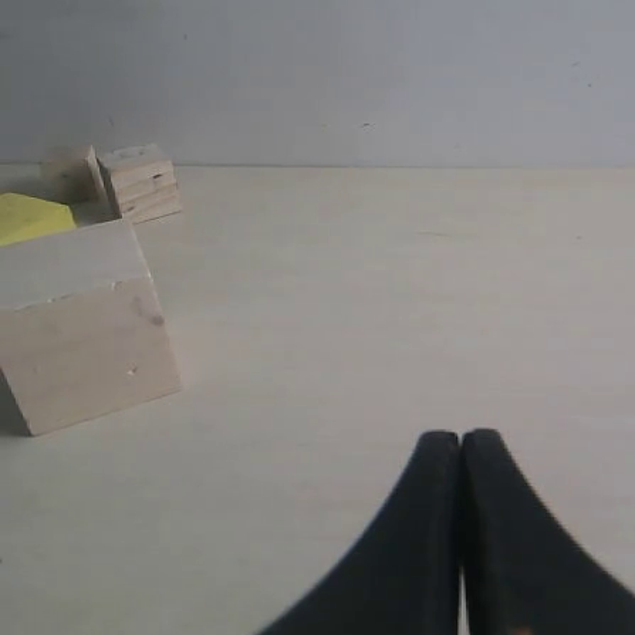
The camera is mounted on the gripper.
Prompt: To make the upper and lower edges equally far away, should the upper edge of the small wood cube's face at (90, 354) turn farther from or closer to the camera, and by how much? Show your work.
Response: Normal (right, down, forward): [0.37, 0.60, -0.71]
Result: turn it farther from the camera by 40 degrees

